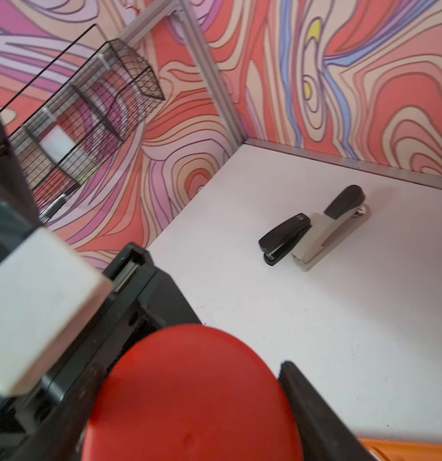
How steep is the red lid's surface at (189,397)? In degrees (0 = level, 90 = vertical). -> 32°
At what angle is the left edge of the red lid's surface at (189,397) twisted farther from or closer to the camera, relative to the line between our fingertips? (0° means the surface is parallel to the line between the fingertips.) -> 1° closer to the camera
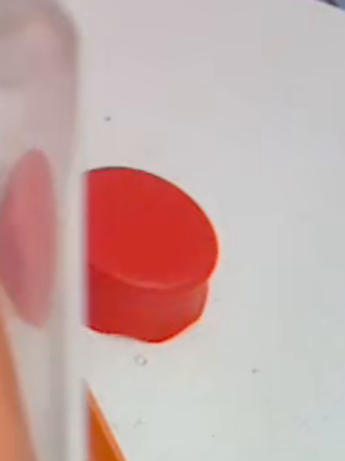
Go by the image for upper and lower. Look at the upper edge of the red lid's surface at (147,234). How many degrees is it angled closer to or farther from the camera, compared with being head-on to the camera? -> 40° farther from the camera
